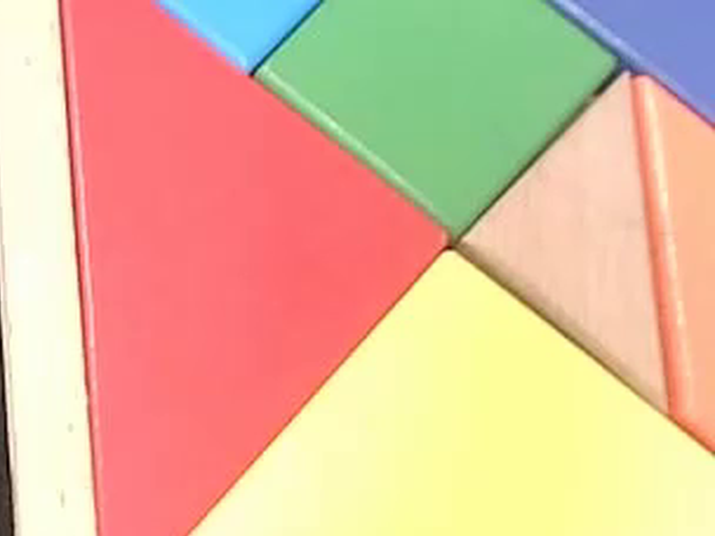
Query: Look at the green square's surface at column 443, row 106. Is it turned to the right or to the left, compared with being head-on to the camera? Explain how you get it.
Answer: Normal (right, down, forward): [0.34, -0.38, -0.86]
Result: To the right
